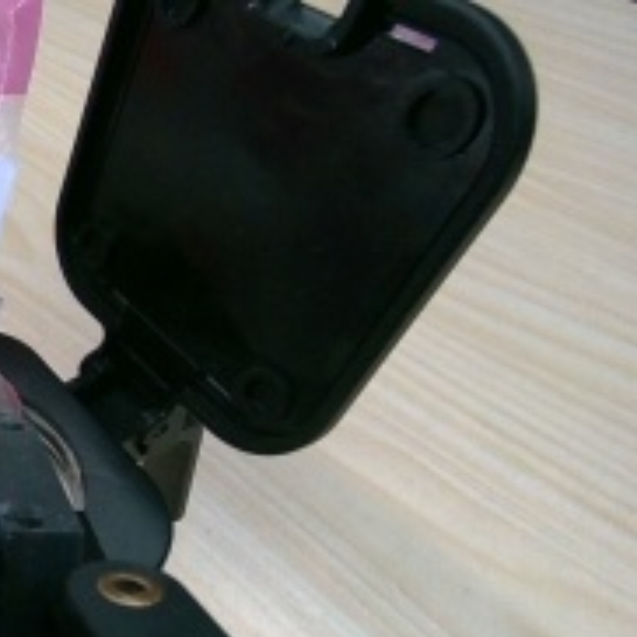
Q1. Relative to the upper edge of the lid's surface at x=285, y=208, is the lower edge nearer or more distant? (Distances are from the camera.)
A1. More distant

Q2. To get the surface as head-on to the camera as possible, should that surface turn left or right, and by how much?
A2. Turn it right by 38 degrees

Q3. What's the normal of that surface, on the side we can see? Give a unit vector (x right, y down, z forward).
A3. (-0.59, 0.20, -0.78)

